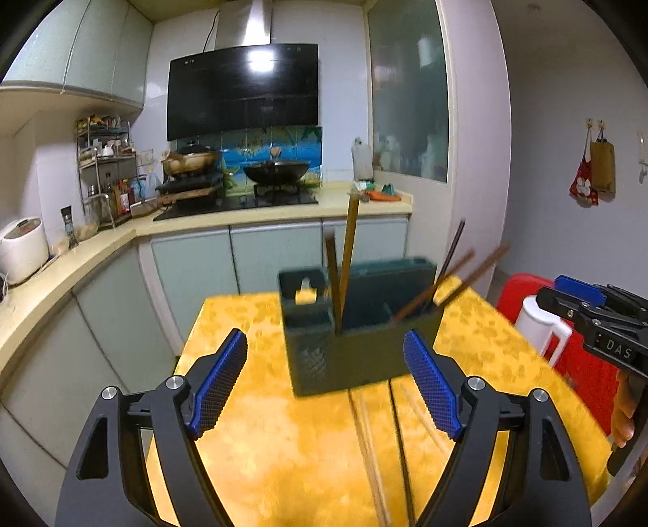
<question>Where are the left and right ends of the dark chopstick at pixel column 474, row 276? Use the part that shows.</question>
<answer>column 437, row 309 and column 508, row 242</answer>
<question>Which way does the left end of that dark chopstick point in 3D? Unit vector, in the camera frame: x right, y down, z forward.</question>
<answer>[-0.57, 0.67, 0.48]</answer>
